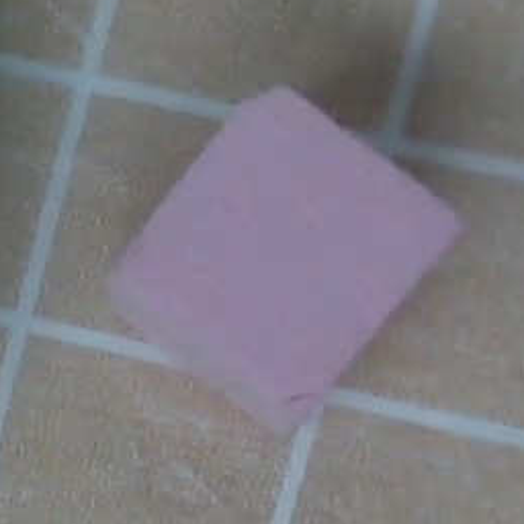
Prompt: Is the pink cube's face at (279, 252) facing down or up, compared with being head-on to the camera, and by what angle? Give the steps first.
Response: Normal (right, down, forward): (0.05, -0.16, -0.99)
Result: 10° up.

